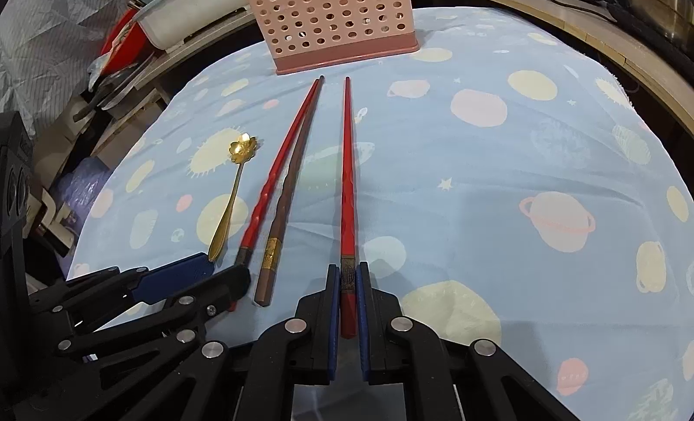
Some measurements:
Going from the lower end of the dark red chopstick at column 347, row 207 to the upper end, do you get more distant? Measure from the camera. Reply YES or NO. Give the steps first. Ends: upper column 347, row 76; lower column 347, row 338
Axis, lower to upper (right, down, forward): [0.00, -0.79, 0.61]
Result: YES
